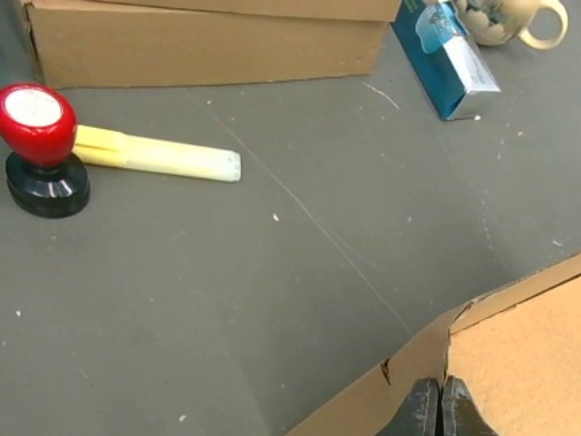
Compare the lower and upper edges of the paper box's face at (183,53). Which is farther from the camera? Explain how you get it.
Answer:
Normal (right, down, forward): [0.37, 0.79, -0.49]
Result: Lower
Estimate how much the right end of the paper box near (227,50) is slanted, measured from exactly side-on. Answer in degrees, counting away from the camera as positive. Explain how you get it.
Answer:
Ends: right (387,48); left (33,52)
Axis, left to right (right, down, forward): [0.91, -0.21, 0.37]
Result: 20
